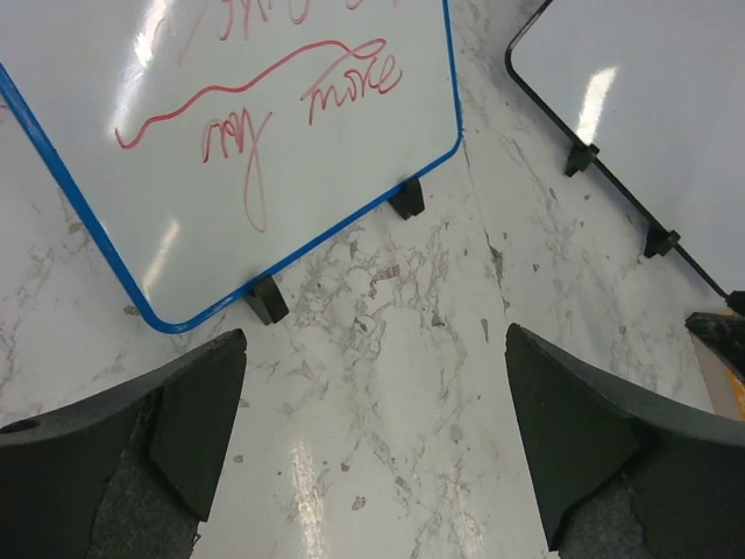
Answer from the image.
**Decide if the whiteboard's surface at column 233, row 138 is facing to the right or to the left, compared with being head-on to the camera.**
to the right

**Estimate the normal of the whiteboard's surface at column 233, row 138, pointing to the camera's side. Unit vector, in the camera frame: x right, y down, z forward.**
[0.71, 0.24, -0.66]

